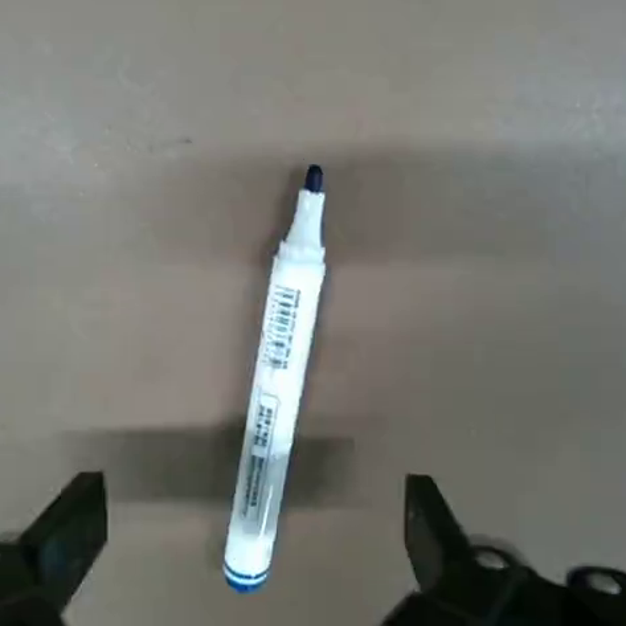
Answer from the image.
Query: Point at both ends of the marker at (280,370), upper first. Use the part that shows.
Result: (317,165) and (240,591)
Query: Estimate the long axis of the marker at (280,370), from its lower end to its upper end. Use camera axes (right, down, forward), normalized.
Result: (0.18, -0.96, -0.19)
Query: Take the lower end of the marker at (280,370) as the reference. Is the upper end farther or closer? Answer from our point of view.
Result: Closer.
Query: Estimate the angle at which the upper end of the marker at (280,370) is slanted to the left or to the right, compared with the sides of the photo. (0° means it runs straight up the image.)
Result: Right by 10 degrees.
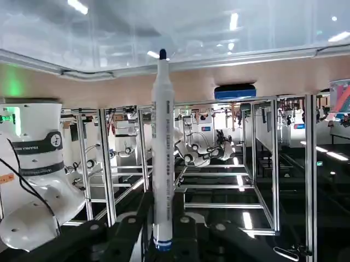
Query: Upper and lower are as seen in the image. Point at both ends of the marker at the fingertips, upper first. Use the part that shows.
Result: (162,49) and (163,250)
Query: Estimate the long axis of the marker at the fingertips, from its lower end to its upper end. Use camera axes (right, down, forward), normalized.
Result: (0.00, -0.99, -0.10)
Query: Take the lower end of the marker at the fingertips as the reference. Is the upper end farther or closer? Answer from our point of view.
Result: Closer.
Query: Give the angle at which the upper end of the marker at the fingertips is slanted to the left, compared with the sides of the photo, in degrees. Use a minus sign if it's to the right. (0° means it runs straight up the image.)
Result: 0
